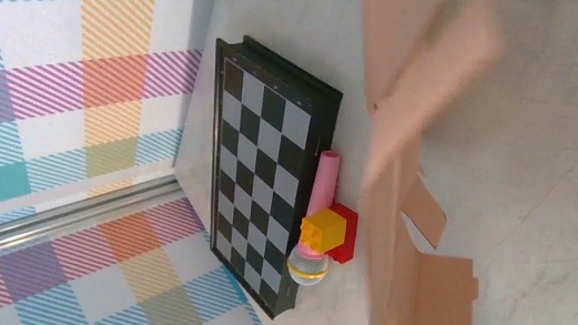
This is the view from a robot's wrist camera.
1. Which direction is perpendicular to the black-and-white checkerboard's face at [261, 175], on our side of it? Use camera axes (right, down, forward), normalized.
(-0.77, 0.25, -0.59)
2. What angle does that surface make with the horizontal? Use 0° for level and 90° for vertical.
0°.
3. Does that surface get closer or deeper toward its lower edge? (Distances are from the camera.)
Deeper.
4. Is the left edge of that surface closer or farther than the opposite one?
Farther.
